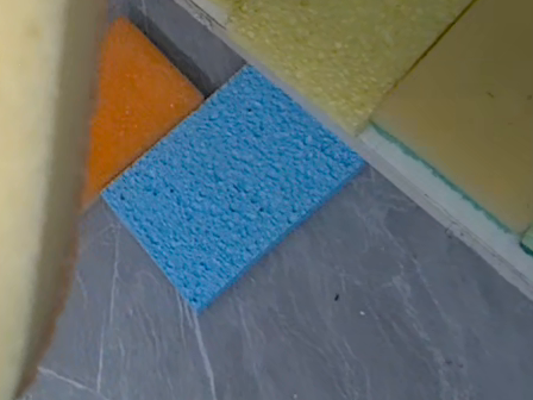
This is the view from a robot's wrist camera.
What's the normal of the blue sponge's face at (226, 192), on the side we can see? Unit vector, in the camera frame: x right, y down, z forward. x=0.04, y=-0.26, z=-0.96
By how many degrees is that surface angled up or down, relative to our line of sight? 15° up.
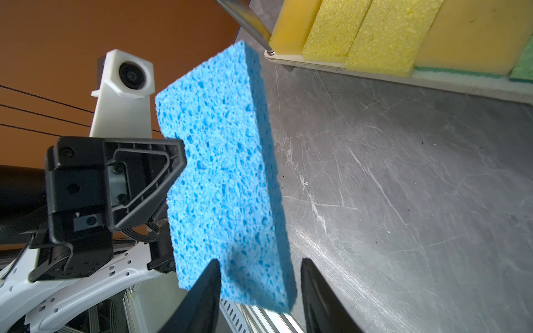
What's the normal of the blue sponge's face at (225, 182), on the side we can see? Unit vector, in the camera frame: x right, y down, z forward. x=-0.47, y=0.09, z=-0.88
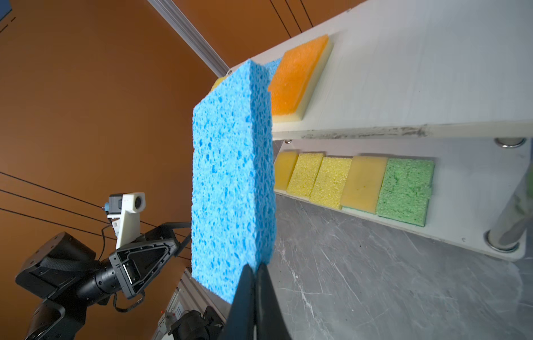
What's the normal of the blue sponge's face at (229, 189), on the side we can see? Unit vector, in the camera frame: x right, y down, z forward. x=-0.71, y=-0.07, z=-0.70
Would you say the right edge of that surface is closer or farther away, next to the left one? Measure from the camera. Closer.
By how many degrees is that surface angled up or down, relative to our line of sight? 1° up.
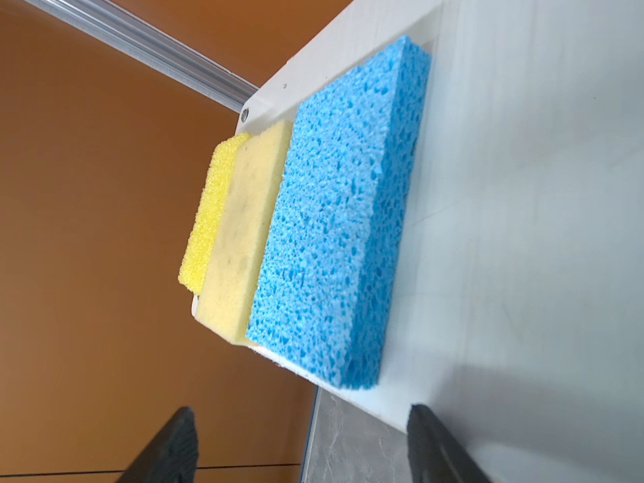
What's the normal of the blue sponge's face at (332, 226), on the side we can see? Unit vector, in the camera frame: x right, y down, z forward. x=-0.77, y=-0.26, z=-0.58
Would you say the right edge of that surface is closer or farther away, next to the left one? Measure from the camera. Closer.
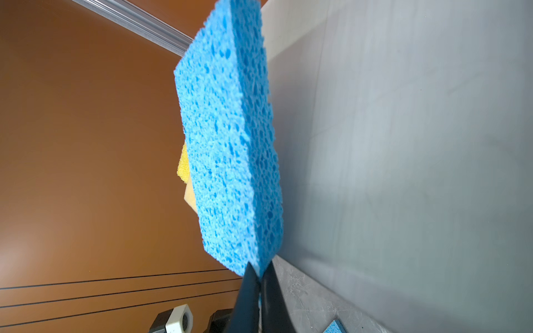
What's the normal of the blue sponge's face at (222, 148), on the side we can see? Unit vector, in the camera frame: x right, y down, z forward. x=-0.69, y=0.20, z=-0.70
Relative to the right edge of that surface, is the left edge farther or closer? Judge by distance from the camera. Farther.
